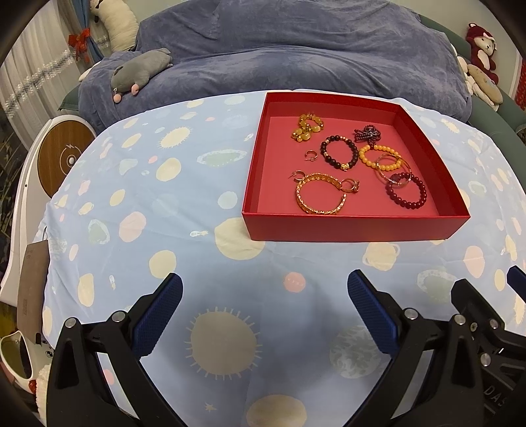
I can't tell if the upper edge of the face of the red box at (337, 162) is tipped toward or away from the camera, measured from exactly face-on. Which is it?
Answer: Away from the camera.
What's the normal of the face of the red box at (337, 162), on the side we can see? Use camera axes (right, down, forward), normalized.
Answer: (-0.11, -0.55, -0.83)
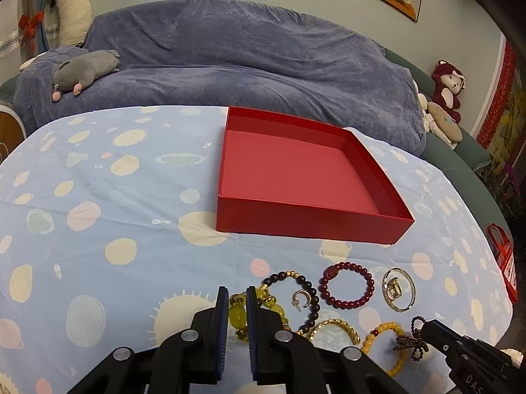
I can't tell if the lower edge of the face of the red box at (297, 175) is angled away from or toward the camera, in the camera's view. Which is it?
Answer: Toward the camera.
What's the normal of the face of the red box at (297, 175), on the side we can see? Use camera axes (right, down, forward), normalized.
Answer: (0.20, -0.72, -0.66)
